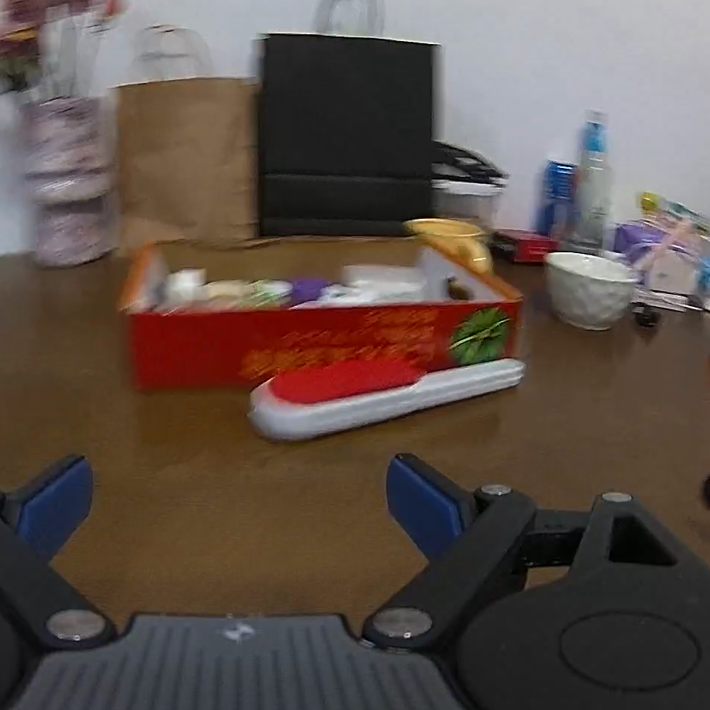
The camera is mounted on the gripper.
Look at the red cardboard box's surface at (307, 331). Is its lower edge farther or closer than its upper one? farther
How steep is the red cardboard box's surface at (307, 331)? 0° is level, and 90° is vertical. 89 degrees
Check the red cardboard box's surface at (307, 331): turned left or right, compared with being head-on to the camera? right
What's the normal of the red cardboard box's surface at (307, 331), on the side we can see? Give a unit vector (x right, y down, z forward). (0.27, 0.44, -0.86)
